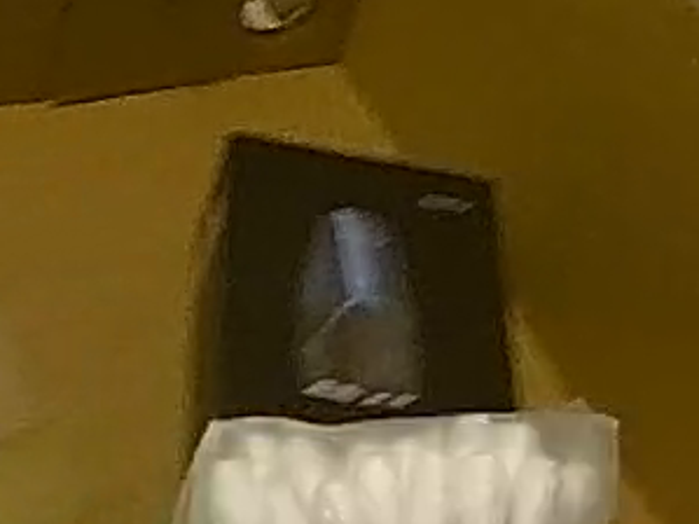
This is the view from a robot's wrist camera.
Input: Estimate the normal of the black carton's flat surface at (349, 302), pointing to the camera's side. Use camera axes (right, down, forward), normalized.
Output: [0.27, -0.70, -0.67]
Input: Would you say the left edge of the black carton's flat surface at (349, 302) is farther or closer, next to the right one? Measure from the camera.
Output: Closer.
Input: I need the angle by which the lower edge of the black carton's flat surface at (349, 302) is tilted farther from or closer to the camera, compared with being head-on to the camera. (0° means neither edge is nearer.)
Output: Closer by 45°.
